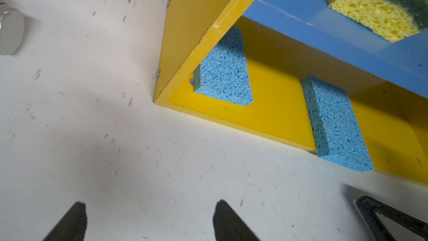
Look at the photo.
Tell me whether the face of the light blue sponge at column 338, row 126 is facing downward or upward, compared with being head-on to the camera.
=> up
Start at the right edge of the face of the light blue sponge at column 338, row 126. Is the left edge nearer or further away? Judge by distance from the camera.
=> nearer
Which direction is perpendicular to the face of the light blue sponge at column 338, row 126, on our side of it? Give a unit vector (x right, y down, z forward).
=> (0.56, -0.34, -0.76)
